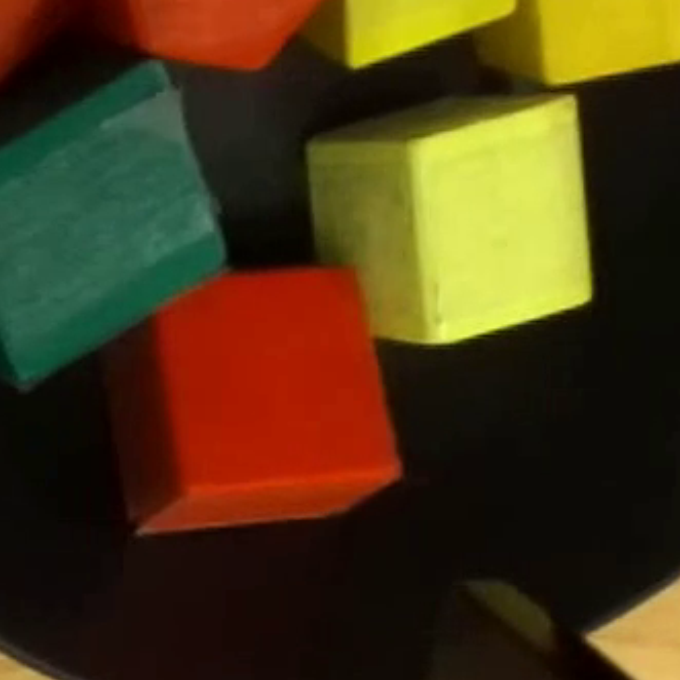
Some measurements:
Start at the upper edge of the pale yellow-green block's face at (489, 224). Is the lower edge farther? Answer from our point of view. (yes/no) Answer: yes
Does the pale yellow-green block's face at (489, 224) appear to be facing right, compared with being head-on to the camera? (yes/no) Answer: yes
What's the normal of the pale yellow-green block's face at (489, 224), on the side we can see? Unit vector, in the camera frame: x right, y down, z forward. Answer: x=0.44, y=0.24, z=-0.87
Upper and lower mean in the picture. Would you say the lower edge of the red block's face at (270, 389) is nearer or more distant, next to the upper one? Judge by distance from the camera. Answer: nearer
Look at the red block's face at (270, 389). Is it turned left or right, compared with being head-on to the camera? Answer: right
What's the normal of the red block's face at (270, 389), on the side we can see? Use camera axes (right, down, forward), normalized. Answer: x=0.38, y=-0.29, z=-0.88
